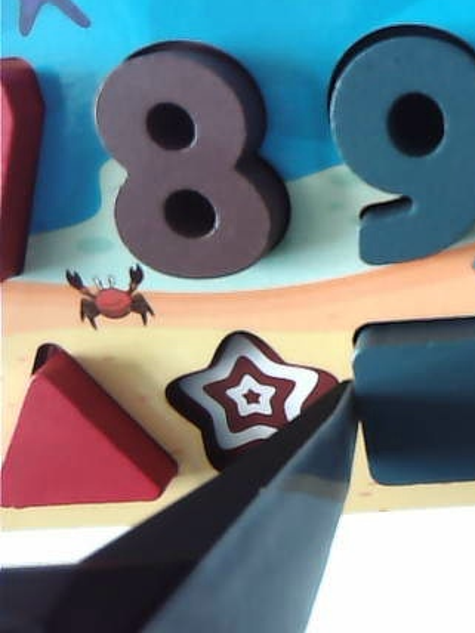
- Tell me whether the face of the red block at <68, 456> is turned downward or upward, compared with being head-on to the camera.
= Downward.
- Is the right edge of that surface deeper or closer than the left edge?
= Closer.
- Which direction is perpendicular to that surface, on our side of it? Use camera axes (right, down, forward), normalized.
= x=-0.29, y=0.41, z=-0.87
